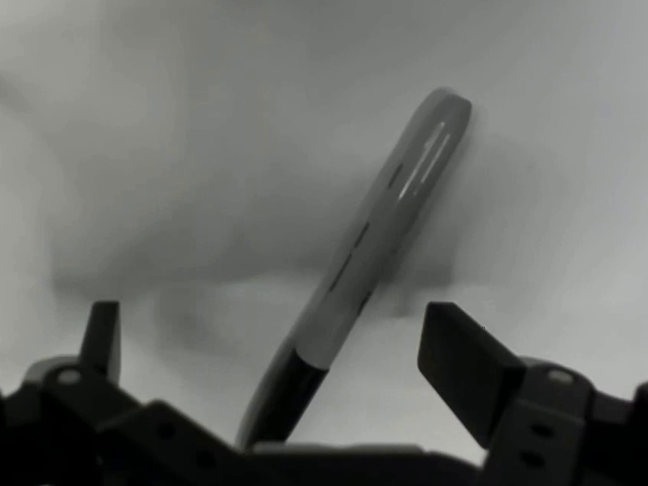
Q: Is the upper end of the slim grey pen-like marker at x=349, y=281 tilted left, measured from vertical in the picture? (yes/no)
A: no
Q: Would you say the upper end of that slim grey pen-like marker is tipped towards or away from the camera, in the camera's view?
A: towards
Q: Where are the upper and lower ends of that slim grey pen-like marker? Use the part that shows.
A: x=457, y=92 and x=250, y=453
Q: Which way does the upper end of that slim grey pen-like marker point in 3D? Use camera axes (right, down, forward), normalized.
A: x=0.45, y=-0.87, z=-0.20
